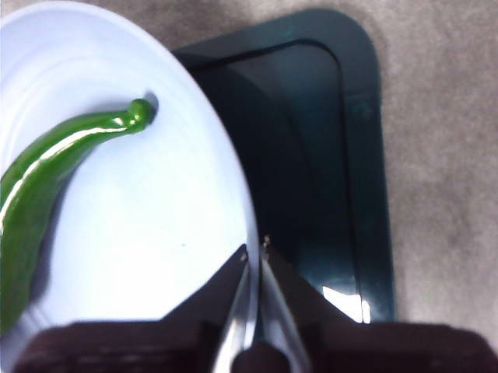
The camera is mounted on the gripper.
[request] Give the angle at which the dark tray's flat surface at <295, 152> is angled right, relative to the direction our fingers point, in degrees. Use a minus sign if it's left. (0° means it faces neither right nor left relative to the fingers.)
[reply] -26
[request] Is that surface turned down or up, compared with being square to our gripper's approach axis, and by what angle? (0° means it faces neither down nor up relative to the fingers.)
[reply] 15 deg up.
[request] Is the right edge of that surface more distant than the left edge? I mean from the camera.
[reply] No.
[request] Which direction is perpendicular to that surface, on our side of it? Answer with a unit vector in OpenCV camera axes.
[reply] (-0.44, 0.09, -0.89)
